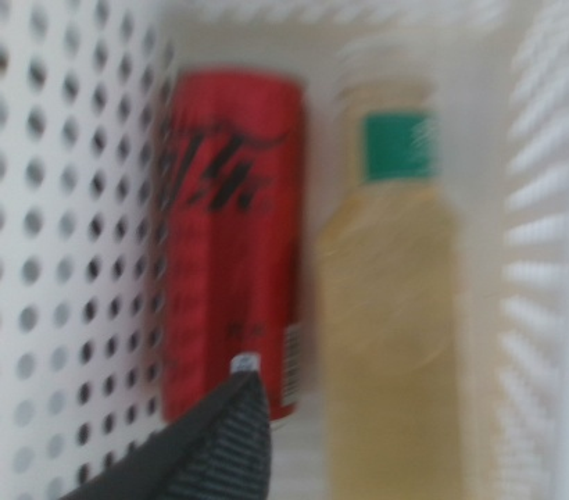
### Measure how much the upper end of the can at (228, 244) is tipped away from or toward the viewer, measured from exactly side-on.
Away from the viewer by 1°.

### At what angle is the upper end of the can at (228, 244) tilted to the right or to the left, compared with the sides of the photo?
To the right by 1°.

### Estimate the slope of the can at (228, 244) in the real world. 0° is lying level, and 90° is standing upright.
1°.

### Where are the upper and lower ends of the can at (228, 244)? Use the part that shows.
(232, 67) and (224, 421)

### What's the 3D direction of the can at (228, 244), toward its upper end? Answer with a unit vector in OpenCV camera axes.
[0.02, -1.00, 0.01]

